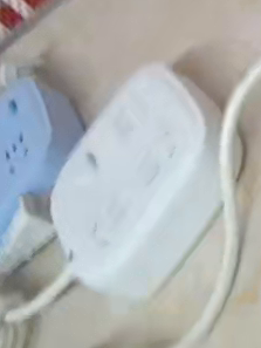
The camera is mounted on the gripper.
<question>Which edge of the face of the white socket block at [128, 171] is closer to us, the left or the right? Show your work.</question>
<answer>Normal (right, down, forward): (-0.75, -0.38, -0.53)
Result: Right</answer>
